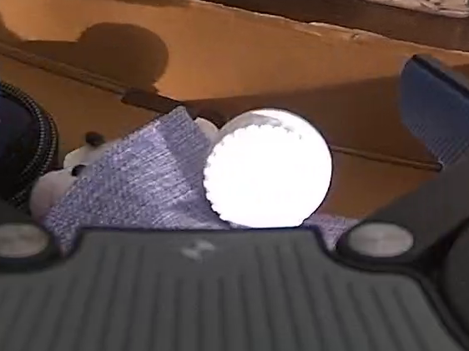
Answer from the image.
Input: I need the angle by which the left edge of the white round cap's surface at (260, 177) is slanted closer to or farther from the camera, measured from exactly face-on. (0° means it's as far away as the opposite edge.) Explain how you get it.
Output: Normal (right, down, forward): x=-0.04, y=0.22, z=-0.97
Result: 0 degrees
